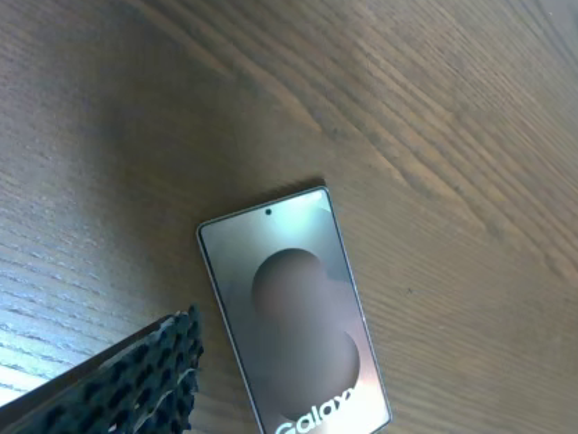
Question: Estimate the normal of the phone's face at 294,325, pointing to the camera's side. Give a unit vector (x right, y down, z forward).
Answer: x=0.35, y=0.02, z=-0.94

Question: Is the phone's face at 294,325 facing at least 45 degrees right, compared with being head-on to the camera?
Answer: no

